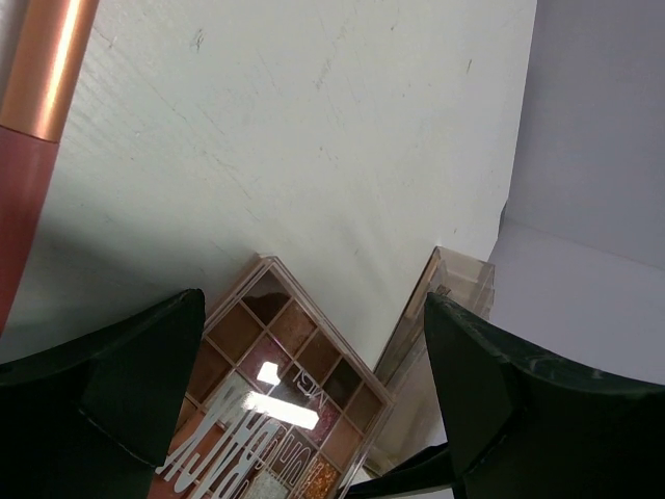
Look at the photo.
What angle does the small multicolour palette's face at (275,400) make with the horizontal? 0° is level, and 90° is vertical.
32°
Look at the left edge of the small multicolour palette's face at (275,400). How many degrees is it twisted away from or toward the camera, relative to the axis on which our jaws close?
toward by 41°
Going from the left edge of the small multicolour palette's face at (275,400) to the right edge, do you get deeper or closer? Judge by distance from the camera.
deeper
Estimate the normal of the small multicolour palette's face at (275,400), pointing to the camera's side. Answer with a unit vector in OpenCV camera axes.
(0.66, -0.08, -0.75)
